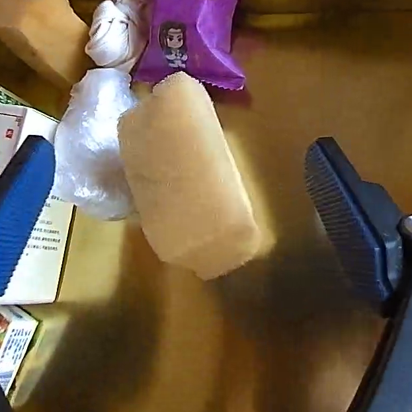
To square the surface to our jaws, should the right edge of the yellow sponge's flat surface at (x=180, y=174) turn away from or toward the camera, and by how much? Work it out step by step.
Normal (right, down, forward): [-0.36, -0.09, -0.93]
Line between the fingertips: [1.00, -0.01, 0.07]
Result: Turn it 25° away from the camera
